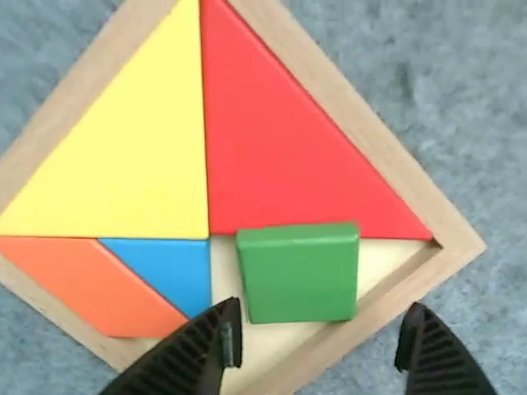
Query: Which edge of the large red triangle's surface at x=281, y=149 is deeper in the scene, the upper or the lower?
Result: the lower edge
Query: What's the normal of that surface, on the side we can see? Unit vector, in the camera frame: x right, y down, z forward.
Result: [-0.01, 0.28, -0.96]
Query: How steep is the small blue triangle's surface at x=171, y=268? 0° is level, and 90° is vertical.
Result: 2 deg
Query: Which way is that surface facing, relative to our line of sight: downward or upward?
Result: downward
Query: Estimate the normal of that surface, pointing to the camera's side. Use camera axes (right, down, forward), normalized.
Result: [-0.02, 0.31, -0.95]
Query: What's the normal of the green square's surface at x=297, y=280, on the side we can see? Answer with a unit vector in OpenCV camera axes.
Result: [-0.02, 0.49, -0.87]
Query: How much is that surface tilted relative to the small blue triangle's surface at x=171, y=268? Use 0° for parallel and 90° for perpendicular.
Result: 11 deg
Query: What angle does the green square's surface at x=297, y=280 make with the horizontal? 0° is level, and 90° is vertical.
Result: 13 deg
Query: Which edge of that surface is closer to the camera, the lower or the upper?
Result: the upper edge
